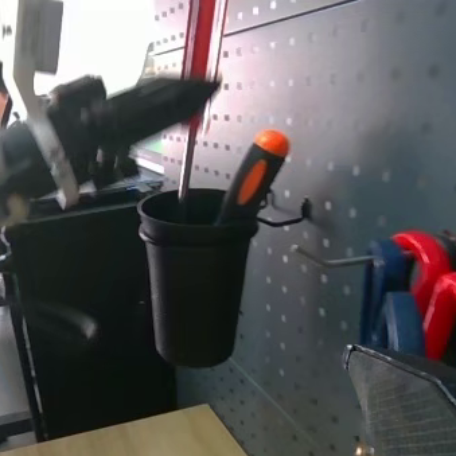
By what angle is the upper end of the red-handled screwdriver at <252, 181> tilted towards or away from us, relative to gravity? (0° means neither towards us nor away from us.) Away from us by 5°
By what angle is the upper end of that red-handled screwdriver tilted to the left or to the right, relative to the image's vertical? To the right by 29°
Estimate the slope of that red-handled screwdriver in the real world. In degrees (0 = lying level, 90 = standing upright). 58°
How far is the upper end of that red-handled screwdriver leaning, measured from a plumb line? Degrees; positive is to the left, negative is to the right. -31
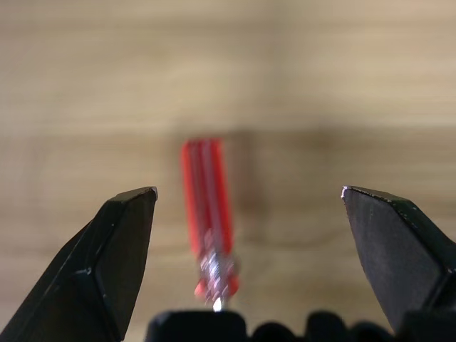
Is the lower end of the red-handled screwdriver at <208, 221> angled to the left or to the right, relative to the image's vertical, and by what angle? To the right by 8°
